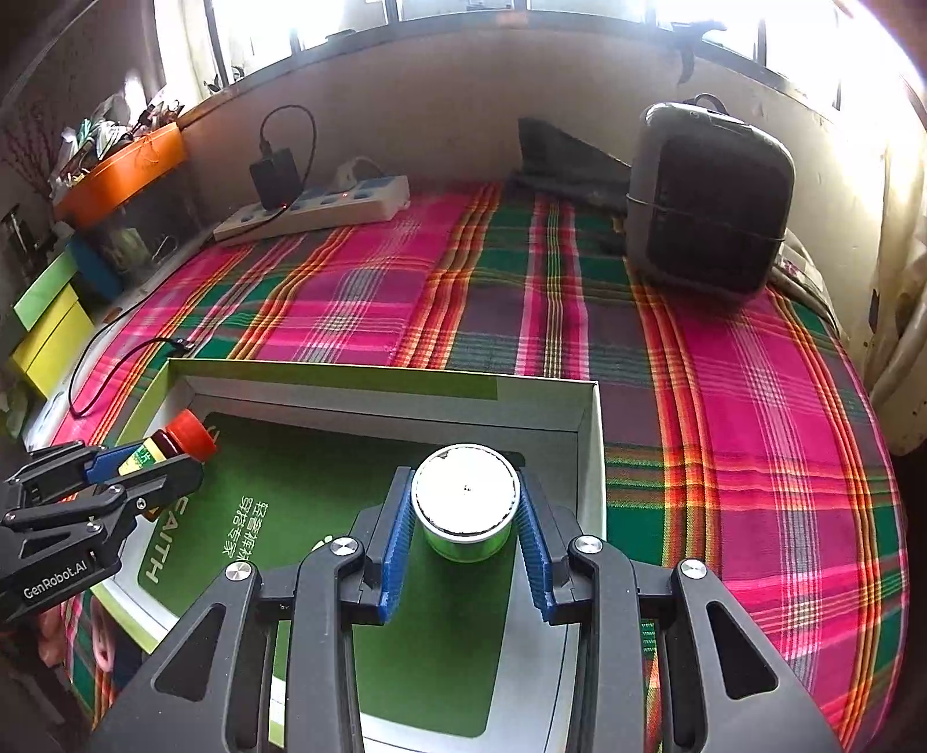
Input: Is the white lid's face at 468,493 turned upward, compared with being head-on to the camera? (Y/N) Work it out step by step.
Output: Normal (right, down, forward): [-0.12, -0.64, -0.76]
Result: Y
